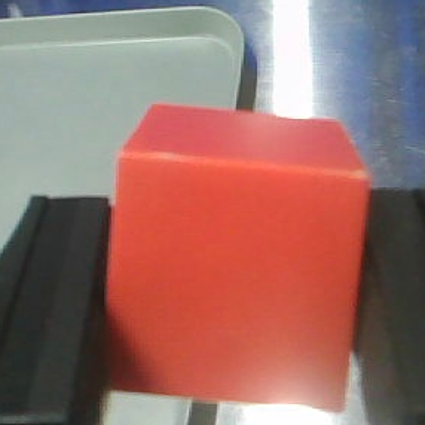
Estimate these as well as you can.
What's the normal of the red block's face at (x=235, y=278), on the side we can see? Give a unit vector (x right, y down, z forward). [-0.01, 0.36, -0.93]
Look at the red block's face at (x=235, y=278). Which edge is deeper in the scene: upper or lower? The lower edge
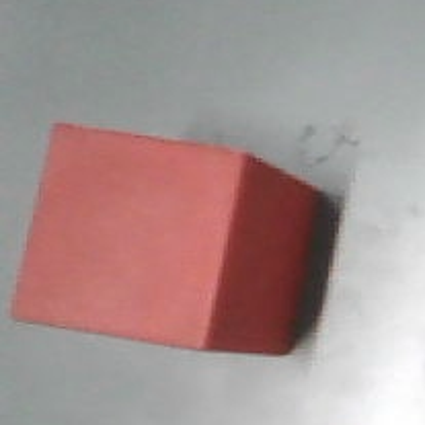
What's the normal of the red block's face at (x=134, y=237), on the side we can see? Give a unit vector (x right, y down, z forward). [-0.41, -0.13, -0.90]
